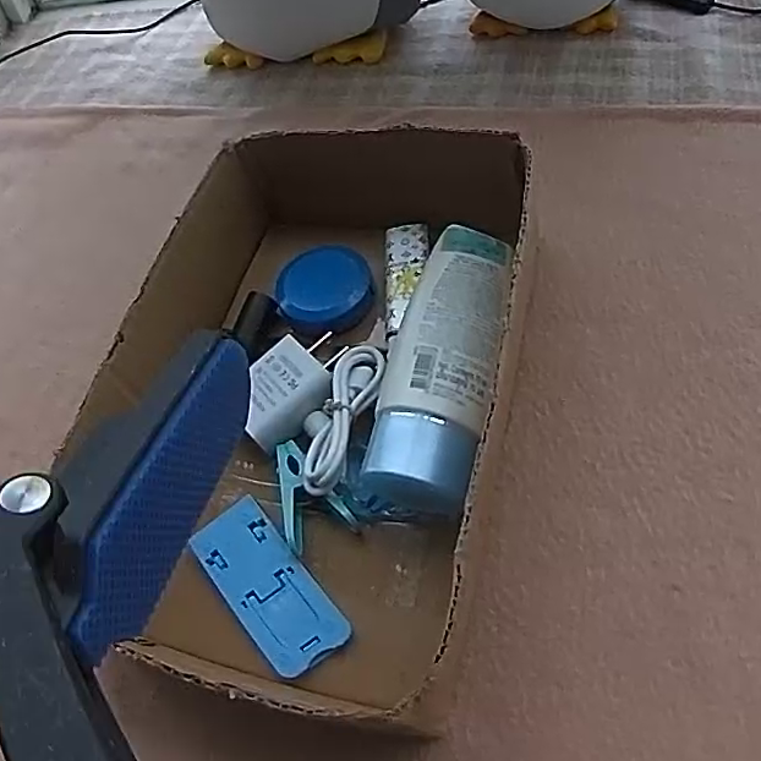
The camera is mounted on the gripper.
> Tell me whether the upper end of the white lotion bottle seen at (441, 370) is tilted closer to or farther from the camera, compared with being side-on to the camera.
Farther.
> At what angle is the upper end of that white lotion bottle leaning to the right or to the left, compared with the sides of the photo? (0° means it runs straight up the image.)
14 degrees right.
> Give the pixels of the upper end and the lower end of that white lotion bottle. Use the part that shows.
(477, 230) and (406, 510)
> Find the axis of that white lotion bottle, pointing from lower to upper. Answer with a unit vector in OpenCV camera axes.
x=0.26, y=-0.80, z=0.54
